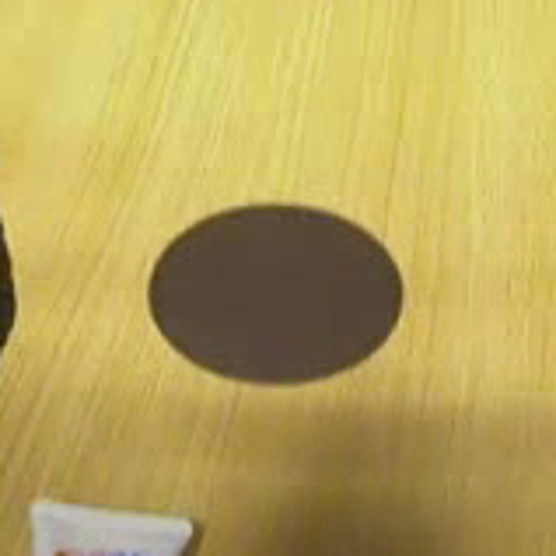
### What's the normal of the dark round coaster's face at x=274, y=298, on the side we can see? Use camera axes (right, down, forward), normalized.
(0.01, -0.52, -0.86)

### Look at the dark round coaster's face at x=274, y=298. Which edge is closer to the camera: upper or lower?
lower

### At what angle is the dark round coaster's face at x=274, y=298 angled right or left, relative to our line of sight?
right by 1 degree

